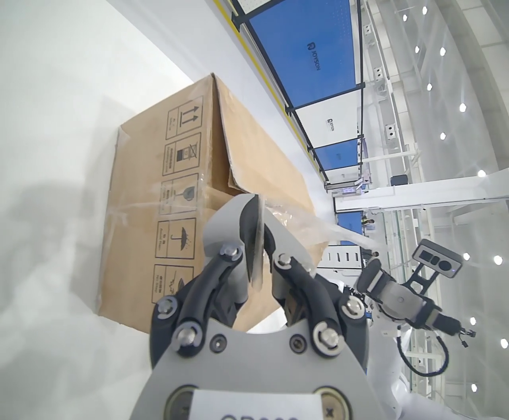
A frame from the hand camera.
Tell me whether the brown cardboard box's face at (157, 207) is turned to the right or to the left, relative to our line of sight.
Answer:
Left
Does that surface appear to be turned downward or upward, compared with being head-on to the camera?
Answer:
Up
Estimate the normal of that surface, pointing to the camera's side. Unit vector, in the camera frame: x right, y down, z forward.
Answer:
(-0.46, -0.16, -0.88)
